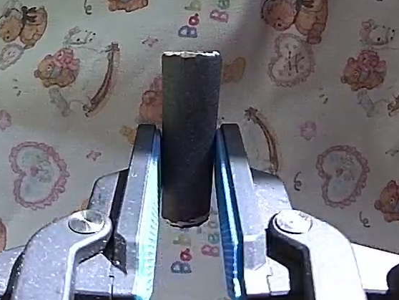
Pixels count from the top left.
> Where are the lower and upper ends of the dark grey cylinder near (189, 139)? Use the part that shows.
(185, 227) and (193, 51)
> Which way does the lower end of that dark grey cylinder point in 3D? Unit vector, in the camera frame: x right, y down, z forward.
(-0.05, 0.98, 0.21)
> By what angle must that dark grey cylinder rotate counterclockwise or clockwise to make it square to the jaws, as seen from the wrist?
turn it 2 degrees CCW
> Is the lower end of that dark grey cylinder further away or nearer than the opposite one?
further away
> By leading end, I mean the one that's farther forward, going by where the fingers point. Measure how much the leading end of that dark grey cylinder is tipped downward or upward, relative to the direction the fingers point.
70 degrees up
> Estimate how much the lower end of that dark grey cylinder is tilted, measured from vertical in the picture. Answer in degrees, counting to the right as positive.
-3
